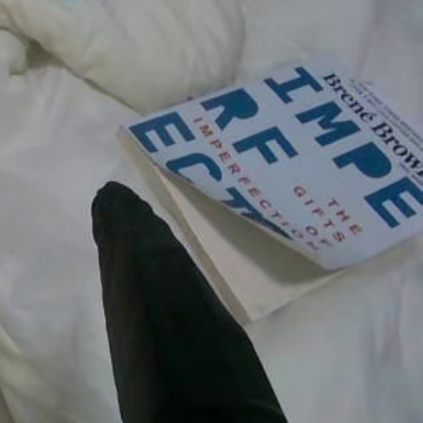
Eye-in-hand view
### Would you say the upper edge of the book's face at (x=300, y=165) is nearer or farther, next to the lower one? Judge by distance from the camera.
Farther

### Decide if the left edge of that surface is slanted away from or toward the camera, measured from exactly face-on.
Toward

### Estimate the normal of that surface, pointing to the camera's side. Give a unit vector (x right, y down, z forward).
x=0.42, y=-0.44, z=-0.79

